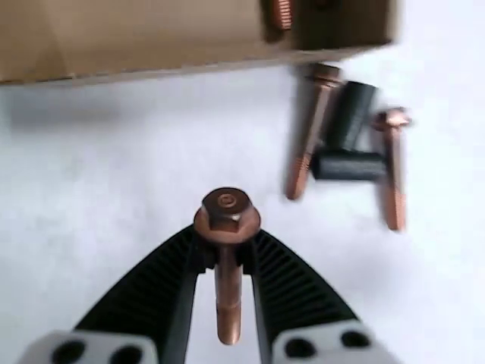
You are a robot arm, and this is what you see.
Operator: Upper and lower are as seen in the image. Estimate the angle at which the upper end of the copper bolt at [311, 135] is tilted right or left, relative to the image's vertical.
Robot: right by 17 degrees
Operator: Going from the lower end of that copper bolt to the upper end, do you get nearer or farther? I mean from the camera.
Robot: nearer
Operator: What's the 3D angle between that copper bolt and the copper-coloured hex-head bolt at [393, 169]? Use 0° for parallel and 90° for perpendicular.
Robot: 25 degrees
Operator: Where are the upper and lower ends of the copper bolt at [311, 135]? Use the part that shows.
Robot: [332, 66] and [291, 199]
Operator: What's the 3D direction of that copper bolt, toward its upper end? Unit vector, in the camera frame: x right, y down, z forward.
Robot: x=0.22, y=-0.91, z=-0.36
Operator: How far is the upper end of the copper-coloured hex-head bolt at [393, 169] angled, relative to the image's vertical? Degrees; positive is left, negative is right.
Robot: 3
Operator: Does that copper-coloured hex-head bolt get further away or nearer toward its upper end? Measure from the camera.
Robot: nearer
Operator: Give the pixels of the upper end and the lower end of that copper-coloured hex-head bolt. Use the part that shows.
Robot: [390, 108] and [396, 230]
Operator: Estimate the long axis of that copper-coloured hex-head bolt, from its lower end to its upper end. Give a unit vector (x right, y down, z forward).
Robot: x=-0.21, y=-0.90, z=-0.37
